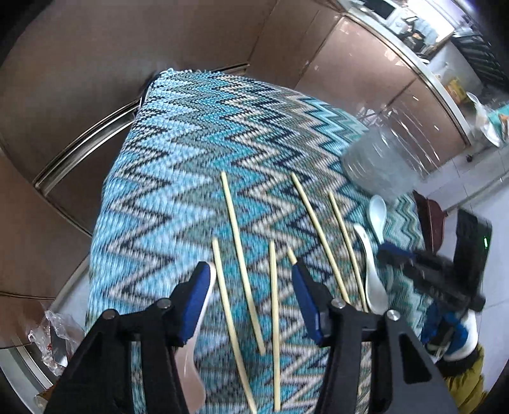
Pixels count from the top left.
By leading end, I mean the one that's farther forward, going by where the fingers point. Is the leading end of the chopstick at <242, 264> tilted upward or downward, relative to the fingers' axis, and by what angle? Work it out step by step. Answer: Ends: upper <224, 171>; lower <263, 355>
Axis, lower to upper (right, down, forward): [-0.22, -0.92, 0.33]
Fingers: [-0.02, -0.23, 0.97]
Result: 57 degrees up
